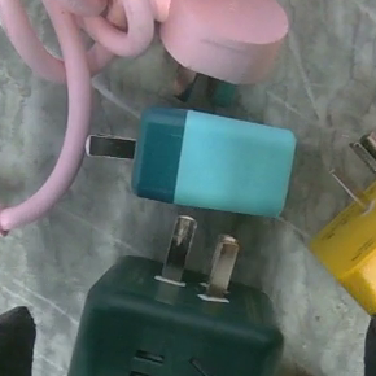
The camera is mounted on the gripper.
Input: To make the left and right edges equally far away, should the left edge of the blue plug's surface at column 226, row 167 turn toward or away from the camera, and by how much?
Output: Turn it 4 deg away from the camera.
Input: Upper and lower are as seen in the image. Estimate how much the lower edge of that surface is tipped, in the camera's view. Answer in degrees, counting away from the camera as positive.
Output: 5
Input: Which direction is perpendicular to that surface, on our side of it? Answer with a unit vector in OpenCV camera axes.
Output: x=0.00, y=0.12, z=-0.99
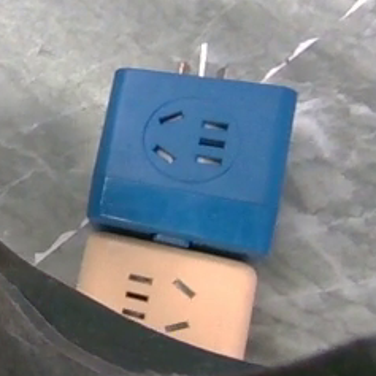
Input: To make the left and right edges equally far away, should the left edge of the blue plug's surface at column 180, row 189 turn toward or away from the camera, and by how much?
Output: Turn it 2 deg away from the camera.
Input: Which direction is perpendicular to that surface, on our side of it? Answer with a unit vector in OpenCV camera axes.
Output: x=0.04, y=-0.17, z=-0.98
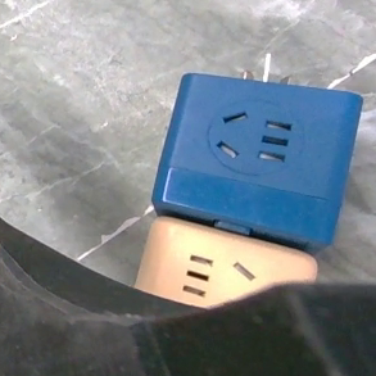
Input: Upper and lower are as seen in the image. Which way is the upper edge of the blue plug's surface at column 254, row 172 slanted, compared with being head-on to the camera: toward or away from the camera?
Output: Away from the camera.
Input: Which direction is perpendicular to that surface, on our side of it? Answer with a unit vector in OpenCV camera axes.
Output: x=-0.01, y=-0.19, z=-0.98
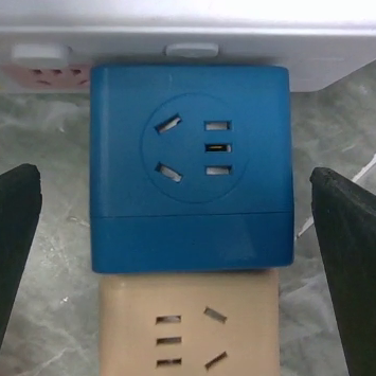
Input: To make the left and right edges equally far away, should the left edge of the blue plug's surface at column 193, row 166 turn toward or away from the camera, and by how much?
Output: Turn it 5 deg away from the camera.
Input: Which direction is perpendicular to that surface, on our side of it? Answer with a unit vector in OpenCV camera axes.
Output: x=0.08, y=0.07, z=-0.99
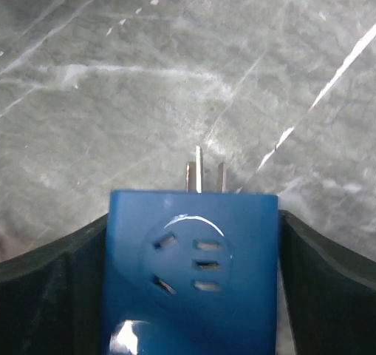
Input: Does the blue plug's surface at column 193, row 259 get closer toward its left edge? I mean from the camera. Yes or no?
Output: No.
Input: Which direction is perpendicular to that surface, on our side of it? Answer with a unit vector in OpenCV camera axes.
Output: x=-0.17, y=-0.15, z=-0.97
